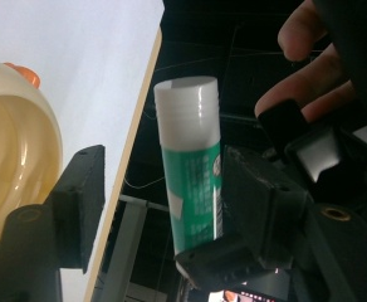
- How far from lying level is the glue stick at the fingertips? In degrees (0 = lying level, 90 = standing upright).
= 12 degrees
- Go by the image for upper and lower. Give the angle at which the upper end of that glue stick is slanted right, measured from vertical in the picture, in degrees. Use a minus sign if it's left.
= -5
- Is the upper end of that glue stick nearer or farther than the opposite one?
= Nearer
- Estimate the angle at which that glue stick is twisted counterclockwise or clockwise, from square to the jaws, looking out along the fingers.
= Counterclockwise by 8 degrees
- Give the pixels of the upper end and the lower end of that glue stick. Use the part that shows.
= (185, 77) and (200, 253)
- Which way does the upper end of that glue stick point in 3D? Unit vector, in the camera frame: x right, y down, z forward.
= x=-0.09, y=-0.95, z=-0.29
